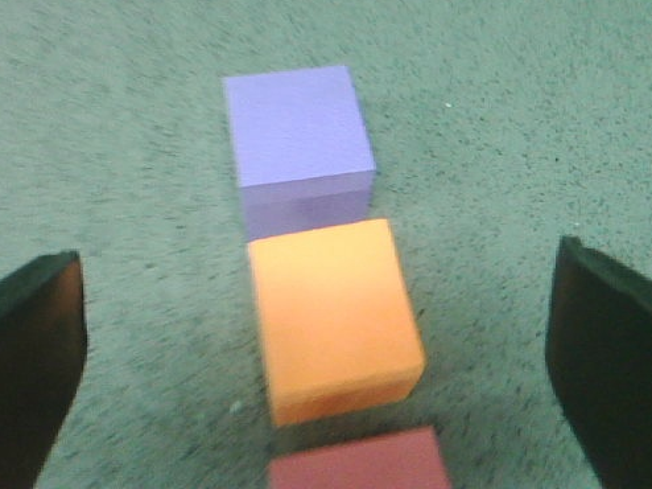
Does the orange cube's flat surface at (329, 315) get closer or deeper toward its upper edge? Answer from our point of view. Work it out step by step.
Normal (right, down, forward): (0.06, -0.40, -0.91)
Result: Deeper.
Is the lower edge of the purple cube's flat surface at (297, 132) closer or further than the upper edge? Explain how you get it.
Normal (right, down, forward): (0.05, -0.40, -0.92)
Result: Closer.
